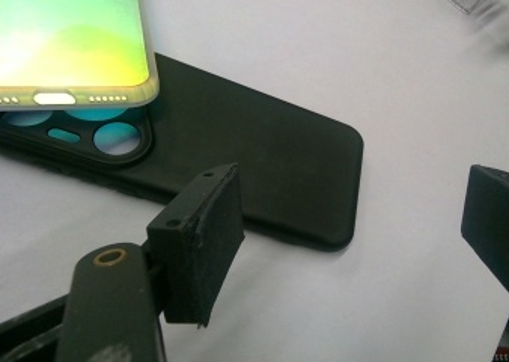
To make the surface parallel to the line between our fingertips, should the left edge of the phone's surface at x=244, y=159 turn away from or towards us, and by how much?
turn it 21° away from us
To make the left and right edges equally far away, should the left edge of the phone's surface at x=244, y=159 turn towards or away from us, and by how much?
turn it 11° away from us
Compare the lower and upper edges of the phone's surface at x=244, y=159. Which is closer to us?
the lower edge
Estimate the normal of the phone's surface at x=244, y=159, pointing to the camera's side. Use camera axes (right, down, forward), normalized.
x=0.19, y=-0.46, z=-0.87
